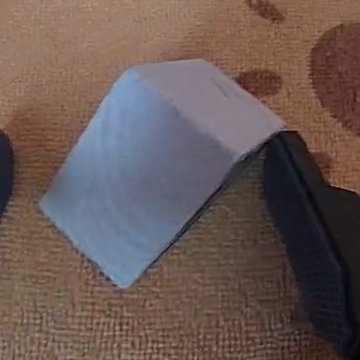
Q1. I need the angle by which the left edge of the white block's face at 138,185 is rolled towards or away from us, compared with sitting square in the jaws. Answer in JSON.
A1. {"direction": "away", "degrees": 31}

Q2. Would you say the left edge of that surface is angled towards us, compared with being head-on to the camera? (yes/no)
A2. No

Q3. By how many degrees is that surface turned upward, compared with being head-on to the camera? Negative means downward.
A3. -18

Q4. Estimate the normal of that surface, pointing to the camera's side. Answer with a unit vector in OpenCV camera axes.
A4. x=-0.43, y=0.27, z=-0.86

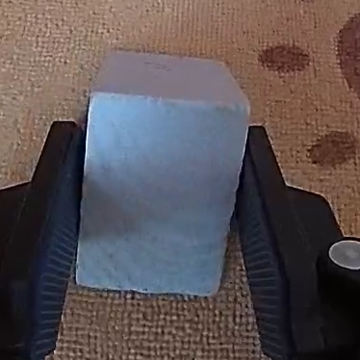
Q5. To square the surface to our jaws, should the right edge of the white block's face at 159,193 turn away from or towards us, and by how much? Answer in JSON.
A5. {"turn": "none", "degrees": 0}

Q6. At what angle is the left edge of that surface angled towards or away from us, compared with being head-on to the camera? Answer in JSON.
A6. {"direction": "towards", "degrees": 1}

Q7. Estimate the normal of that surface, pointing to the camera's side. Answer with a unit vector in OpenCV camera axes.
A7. x=0.05, y=0.38, z=-0.92

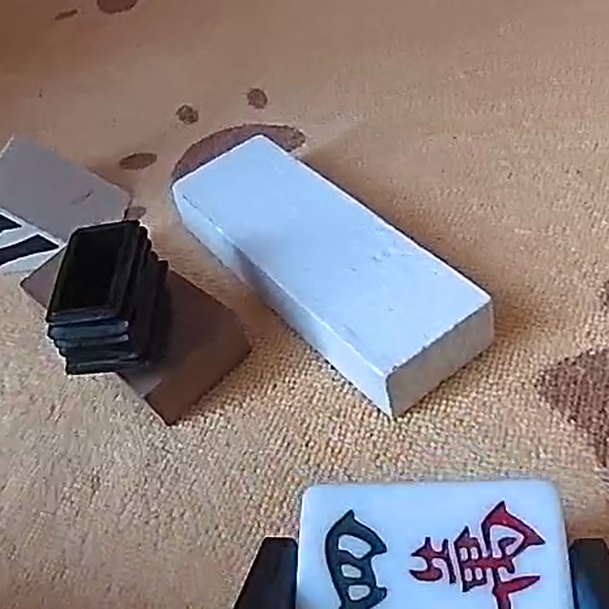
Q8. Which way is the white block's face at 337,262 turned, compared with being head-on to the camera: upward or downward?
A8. Up

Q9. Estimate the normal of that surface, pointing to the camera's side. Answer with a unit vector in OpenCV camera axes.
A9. x=-0.22, y=-0.66, z=-0.71

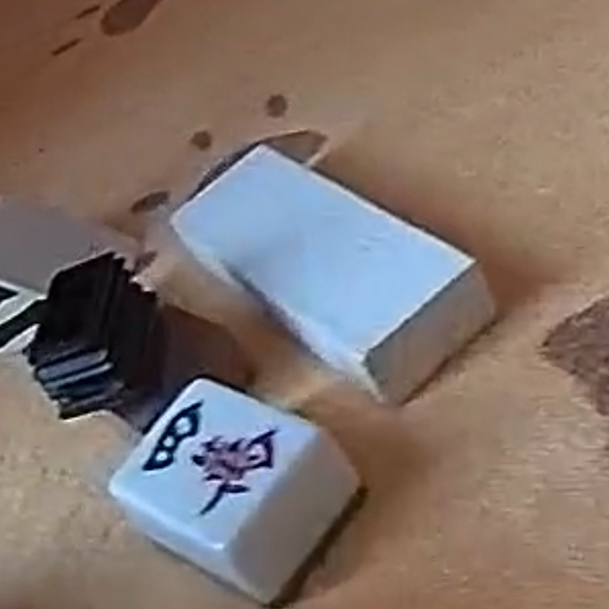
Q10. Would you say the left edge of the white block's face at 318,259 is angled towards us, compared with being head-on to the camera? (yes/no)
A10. No

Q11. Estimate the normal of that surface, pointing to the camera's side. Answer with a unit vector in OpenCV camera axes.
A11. x=-0.47, y=-0.68, z=-0.57

